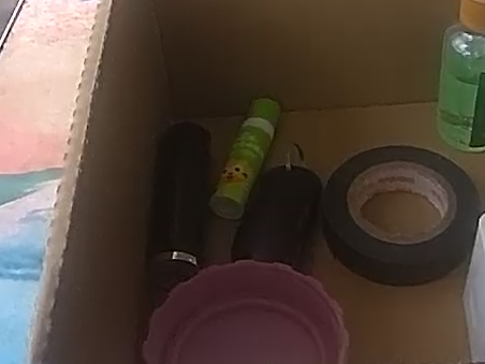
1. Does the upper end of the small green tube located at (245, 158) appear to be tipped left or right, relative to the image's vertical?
Right
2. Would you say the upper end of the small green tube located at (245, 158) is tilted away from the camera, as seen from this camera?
Yep
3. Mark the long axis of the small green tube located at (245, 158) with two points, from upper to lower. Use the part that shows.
(270, 98) and (221, 217)
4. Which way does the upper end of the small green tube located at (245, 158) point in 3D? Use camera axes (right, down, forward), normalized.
[0.31, -0.76, 0.57]
